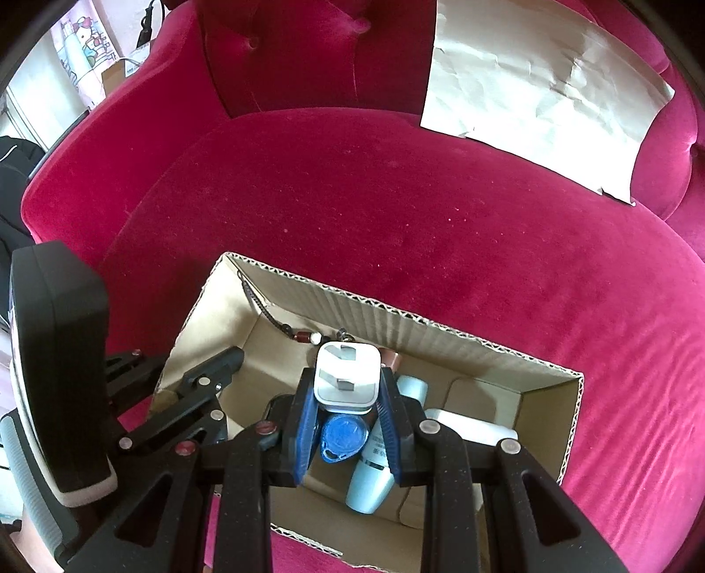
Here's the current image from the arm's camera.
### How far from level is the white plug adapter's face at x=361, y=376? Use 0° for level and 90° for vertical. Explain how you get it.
Normal (right, down, forward): (-0.06, -0.44, -0.89)
Up: (-0.12, -0.43, -0.89)
Result: 3 degrees

